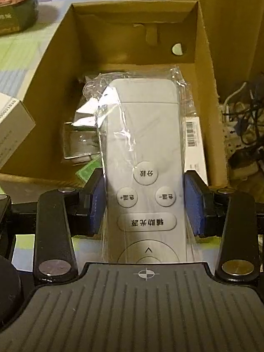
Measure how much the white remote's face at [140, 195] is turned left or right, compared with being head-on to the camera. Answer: 0°
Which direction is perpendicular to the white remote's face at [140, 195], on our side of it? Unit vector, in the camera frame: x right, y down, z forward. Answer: (-0.03, -0.08, -1.00)
